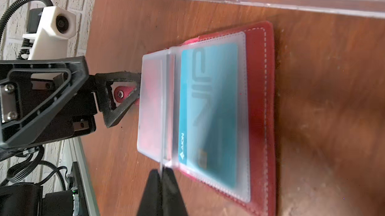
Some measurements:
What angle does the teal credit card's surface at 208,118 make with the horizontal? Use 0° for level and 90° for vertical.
4 degrees
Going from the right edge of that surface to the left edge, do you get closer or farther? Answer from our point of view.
farther
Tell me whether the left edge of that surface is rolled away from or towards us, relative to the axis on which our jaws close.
away
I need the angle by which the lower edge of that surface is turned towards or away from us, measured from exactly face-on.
away by 5 degrees
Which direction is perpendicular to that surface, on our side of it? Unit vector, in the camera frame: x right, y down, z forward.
(-0.73, 0.03, -0.68)
